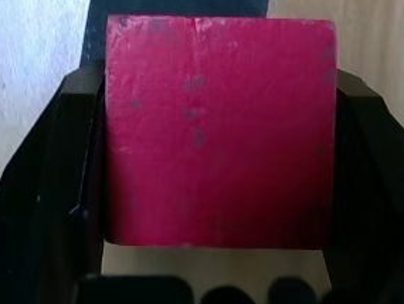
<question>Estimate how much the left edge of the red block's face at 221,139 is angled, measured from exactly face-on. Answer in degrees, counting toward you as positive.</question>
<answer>7</answer>
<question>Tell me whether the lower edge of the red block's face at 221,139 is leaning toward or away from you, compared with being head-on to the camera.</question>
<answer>away</answer>
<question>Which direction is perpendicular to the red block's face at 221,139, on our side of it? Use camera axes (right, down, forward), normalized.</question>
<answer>x=0.08, y=0.22, z=-0.97</answer>
